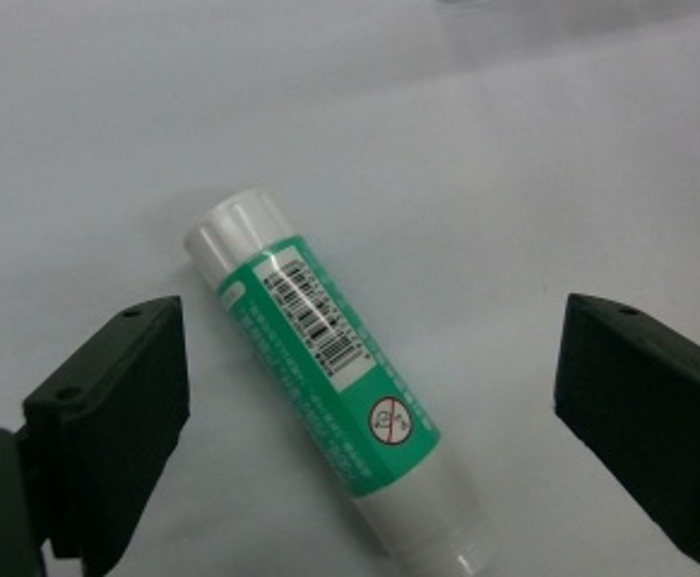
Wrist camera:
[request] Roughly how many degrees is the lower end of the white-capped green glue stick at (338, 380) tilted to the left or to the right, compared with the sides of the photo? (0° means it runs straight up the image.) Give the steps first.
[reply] Ends: lower (473, 576); upper (217, 206)
Result: 35° right
